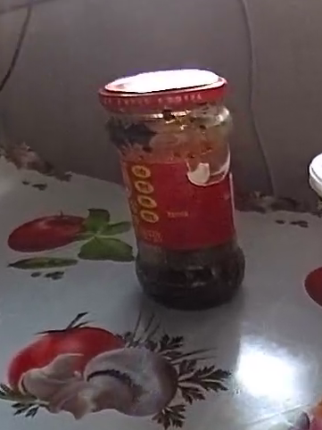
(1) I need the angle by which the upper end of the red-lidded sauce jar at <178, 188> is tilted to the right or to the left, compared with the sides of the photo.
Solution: Left by 5 degrees
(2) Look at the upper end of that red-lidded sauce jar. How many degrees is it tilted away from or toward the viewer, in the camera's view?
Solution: Toward by 21 degrees
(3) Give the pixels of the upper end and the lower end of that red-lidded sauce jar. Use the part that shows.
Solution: <165, 69> and <186, 310>
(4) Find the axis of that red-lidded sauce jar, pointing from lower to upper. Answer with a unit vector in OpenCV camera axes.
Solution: [-0.07, -0.92, -0.39]
